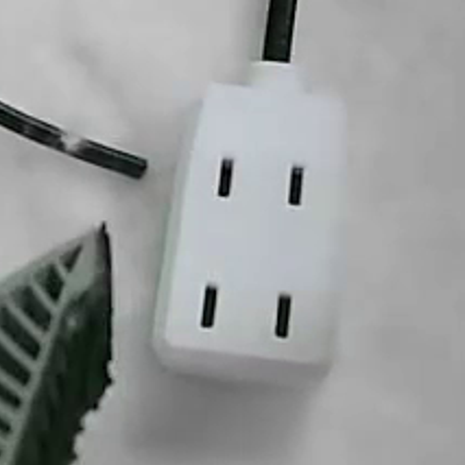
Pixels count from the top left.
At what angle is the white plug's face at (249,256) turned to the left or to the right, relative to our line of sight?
left by 1 degree
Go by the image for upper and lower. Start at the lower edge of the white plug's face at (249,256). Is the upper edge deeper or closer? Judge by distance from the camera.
deeper
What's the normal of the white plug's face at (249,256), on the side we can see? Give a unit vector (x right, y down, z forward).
x=-0.03, y=-0.22, z=-0.97
